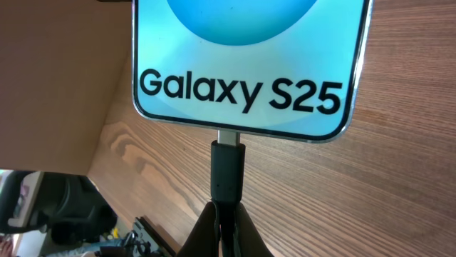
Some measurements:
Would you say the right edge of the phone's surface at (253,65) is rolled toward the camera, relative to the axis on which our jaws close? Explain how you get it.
Normal (right, down, forward): x=-0.23, y=0.17, z=-0.96
Line between the fingertips: x=1.00, y=0.01, z=0.00
Result: yes
